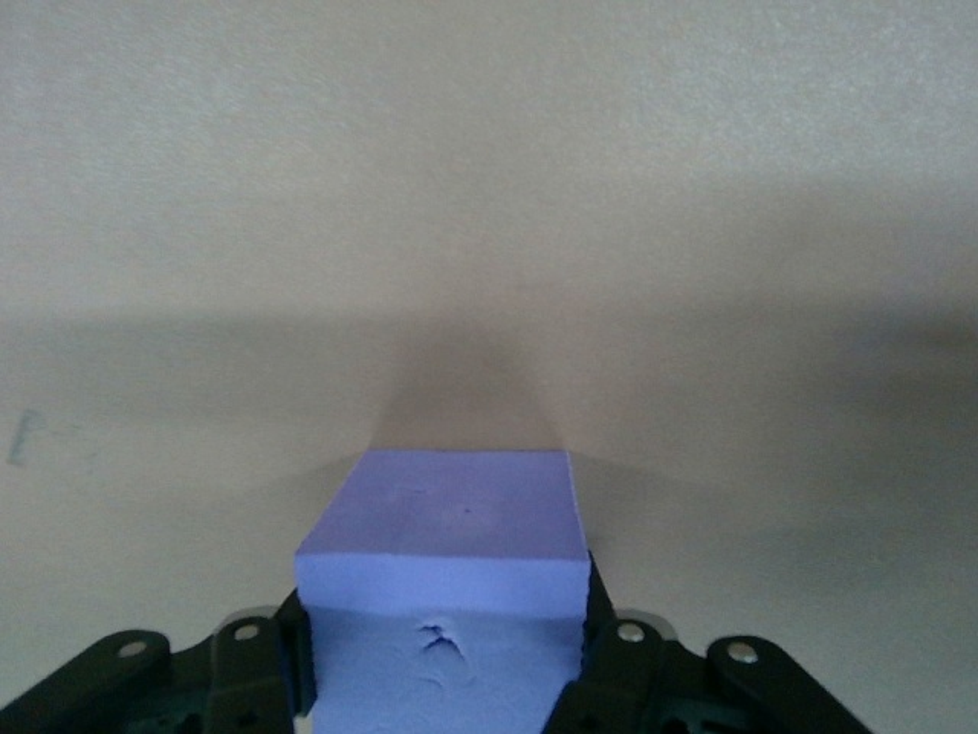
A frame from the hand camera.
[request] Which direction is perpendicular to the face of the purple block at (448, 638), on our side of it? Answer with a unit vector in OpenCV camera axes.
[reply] x=-0.04, y=0.23, z=-0.97
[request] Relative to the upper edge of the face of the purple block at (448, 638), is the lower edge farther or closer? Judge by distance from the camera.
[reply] farther
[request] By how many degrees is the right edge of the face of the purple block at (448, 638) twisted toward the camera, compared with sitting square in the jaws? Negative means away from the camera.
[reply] 2
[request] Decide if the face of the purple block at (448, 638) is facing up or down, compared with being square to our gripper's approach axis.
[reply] down
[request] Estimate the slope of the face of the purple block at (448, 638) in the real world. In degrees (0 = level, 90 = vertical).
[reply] 0 deg
